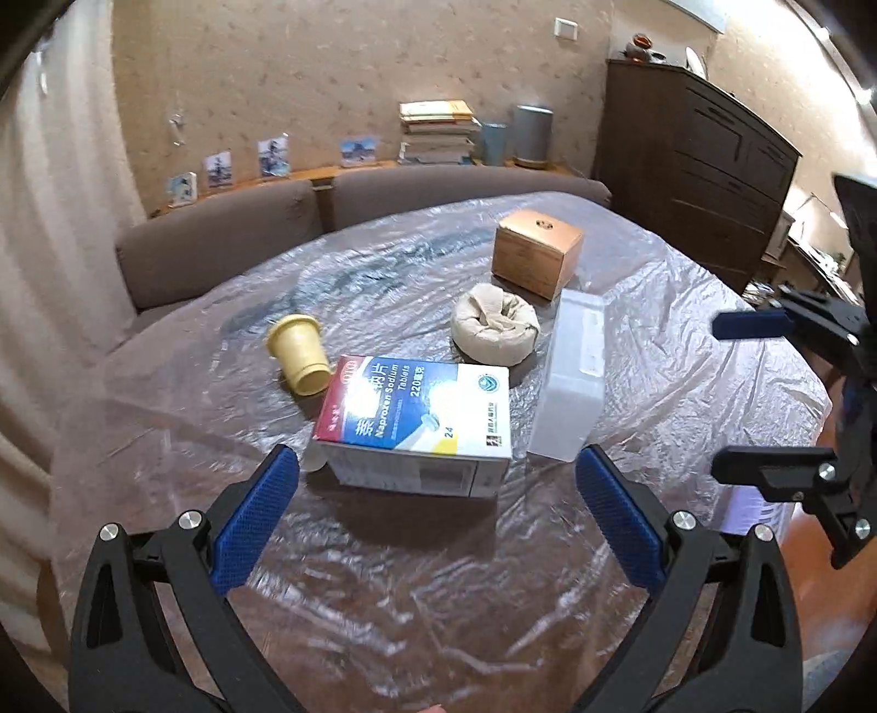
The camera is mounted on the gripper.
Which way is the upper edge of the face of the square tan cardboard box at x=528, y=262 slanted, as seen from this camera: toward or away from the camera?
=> Toward the camera
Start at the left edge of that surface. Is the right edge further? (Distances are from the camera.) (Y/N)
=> N
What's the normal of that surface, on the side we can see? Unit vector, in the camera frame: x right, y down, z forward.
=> (-0.62, 0.56, -0.55)
